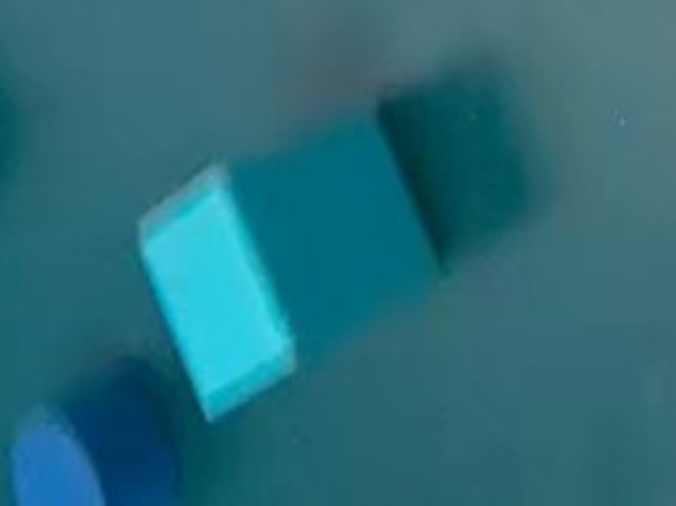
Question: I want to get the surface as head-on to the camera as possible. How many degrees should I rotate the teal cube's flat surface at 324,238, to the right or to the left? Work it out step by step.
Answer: Normal (right, down, forward): [0.44, -0.17, -0.88]
Result: turn it left by 26 degrees

